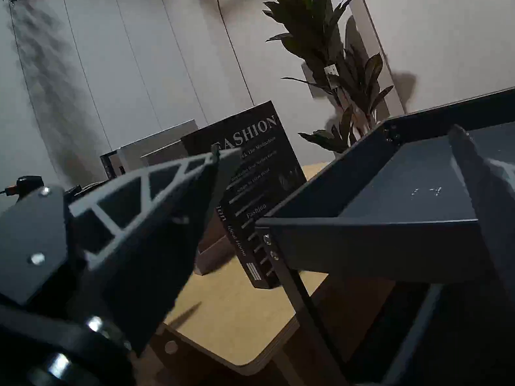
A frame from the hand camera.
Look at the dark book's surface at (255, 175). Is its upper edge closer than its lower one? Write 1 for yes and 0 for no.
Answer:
0
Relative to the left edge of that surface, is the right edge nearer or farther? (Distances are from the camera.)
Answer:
Farther.
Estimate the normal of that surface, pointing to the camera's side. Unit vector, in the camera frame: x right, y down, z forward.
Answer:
[0.63, -0.11, -0.77]
